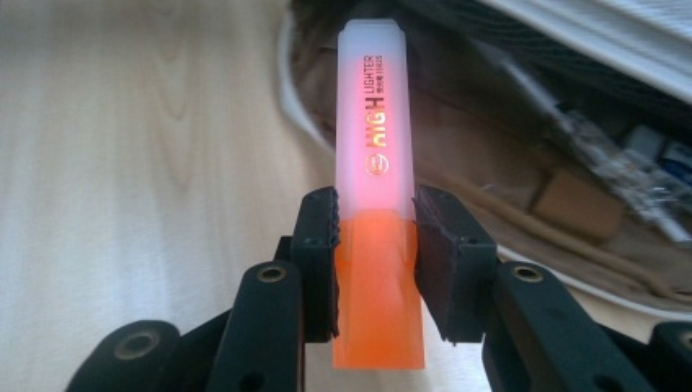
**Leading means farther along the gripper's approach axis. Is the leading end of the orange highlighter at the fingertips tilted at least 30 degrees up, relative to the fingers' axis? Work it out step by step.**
Ends: upper (374, 19); lower (381, 369)
Axis, lower to upper (right, down, forward): (0.02, -0.91, 0.41)
Fingers: (-0.01, -0.31, 0.95)
Result: yes

